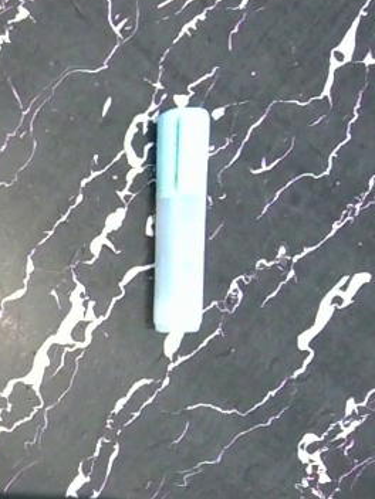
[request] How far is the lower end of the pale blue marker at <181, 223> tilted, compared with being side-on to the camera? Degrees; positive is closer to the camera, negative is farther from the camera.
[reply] -3
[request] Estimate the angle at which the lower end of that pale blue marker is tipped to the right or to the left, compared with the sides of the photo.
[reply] left by 2°
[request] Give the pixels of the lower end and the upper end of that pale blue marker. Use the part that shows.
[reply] <176, 332> and <186, 108>
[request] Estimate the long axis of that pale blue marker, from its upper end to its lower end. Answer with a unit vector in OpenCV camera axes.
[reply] [-0.01, 1.00, 0.09]
